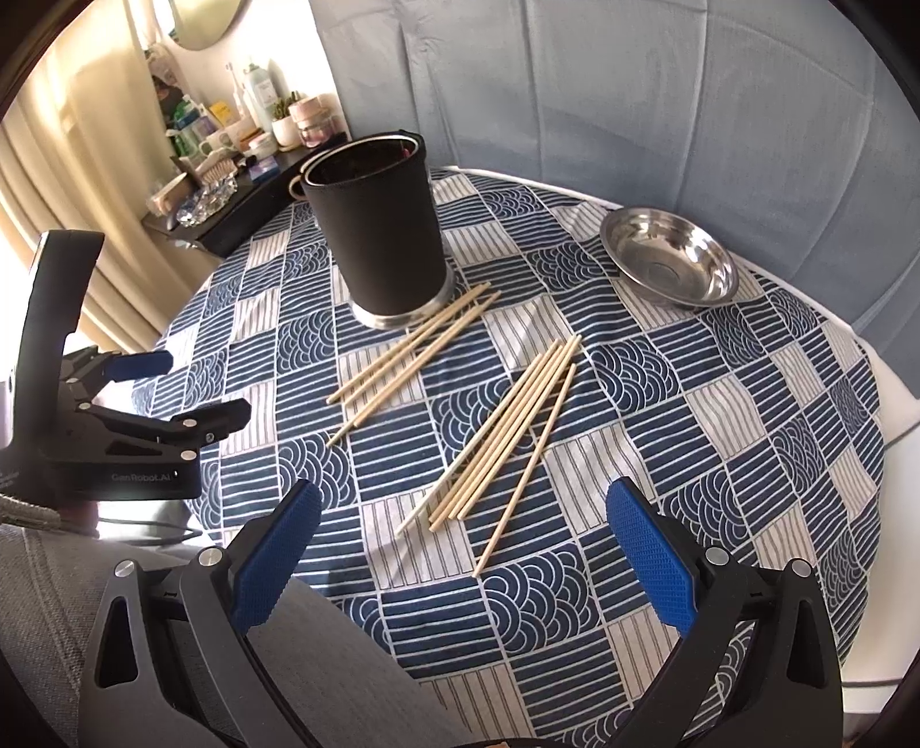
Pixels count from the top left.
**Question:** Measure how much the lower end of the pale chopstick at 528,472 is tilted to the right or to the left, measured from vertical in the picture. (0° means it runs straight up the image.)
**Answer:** to the left by 25 degrees

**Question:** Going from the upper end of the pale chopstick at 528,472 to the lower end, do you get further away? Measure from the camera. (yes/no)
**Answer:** no

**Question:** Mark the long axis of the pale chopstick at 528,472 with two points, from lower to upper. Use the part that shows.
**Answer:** 473,577 and 575,364

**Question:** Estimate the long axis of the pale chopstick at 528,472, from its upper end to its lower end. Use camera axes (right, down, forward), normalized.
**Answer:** (-0.47, 0.77, -0.43)

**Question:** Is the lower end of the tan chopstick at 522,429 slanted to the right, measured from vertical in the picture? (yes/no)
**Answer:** no

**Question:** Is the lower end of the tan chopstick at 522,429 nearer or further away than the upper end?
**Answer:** nearer

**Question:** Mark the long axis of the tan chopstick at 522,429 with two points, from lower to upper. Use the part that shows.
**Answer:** 459,519 and 580,336

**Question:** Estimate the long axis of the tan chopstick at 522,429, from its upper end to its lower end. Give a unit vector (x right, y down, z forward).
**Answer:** (-0.58, 0.73, -0.37)

